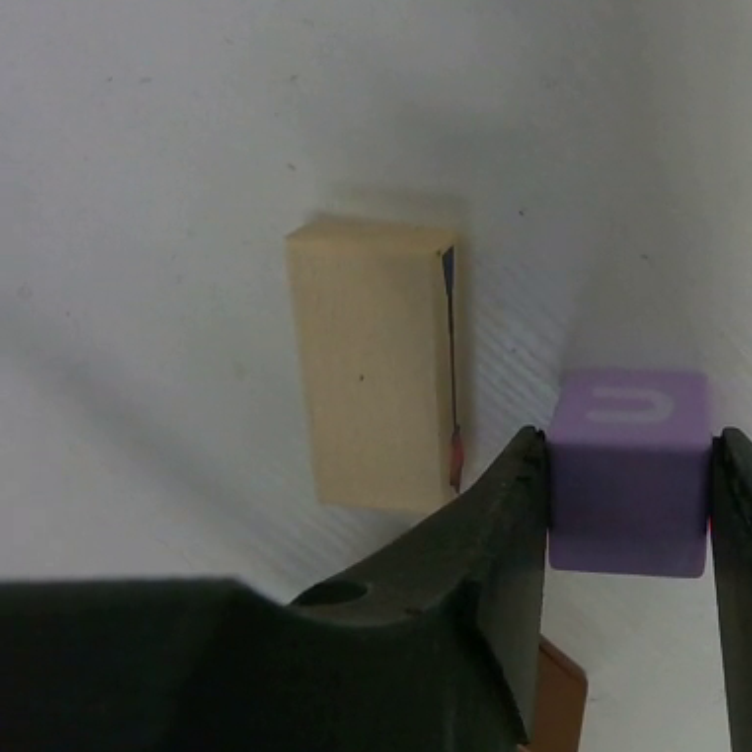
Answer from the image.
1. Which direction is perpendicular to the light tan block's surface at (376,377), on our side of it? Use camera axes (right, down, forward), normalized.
[-0.34, 0.43, -0.84]
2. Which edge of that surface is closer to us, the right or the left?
right
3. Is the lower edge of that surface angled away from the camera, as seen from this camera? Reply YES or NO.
YES
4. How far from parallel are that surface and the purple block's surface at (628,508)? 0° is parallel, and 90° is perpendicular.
2°
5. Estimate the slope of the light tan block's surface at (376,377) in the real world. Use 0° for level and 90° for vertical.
0°
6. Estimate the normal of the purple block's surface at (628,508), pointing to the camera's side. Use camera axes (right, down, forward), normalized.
[-0.36, 0.41, -0.84]
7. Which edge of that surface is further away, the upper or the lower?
lower
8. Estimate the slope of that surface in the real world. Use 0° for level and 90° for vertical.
1°
